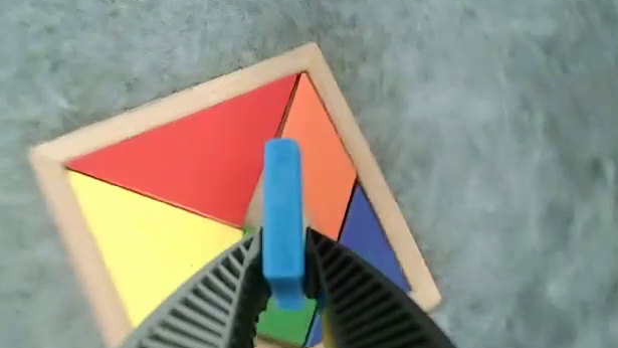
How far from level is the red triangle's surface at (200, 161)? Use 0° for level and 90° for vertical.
1 degree

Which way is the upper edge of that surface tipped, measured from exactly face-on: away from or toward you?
away from me

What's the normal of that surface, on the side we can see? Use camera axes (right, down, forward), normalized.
(0.15, -0.22, -0.96)

